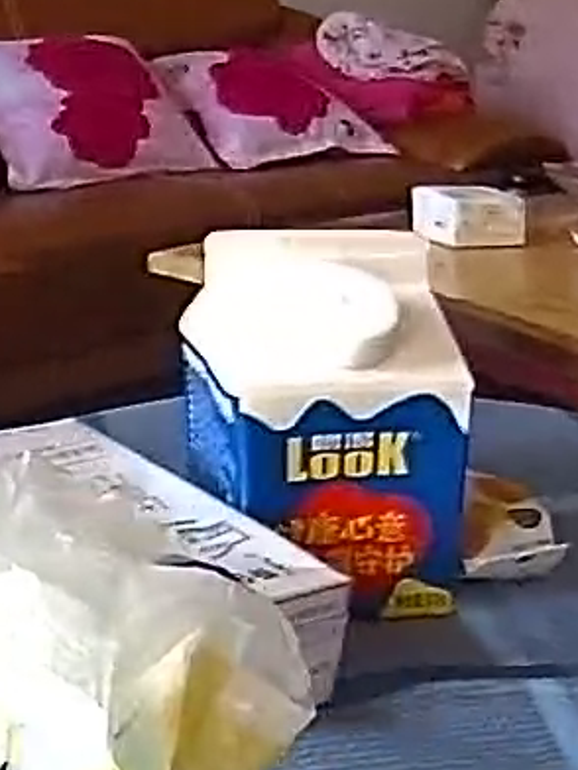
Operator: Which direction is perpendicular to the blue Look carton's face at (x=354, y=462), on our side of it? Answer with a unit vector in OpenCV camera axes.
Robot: (0.32, 0.30, -0.90)
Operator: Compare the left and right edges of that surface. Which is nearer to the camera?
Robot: Left.
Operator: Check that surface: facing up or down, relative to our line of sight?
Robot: Down.
